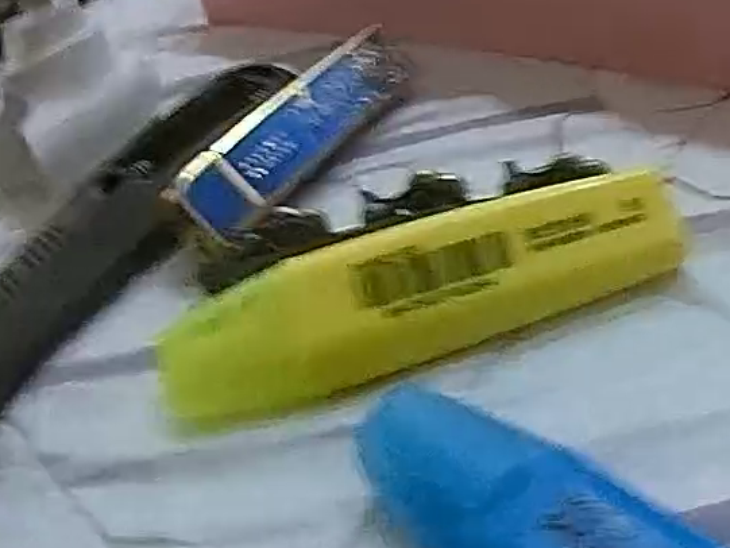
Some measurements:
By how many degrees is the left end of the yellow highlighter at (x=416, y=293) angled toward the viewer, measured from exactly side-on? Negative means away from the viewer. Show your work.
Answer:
Ends: left (x=162, y=392); right (x=677, y=206)
Axis, right to left (right, down, forward): [-0.94, 0.33, 0.14]
Result: -6
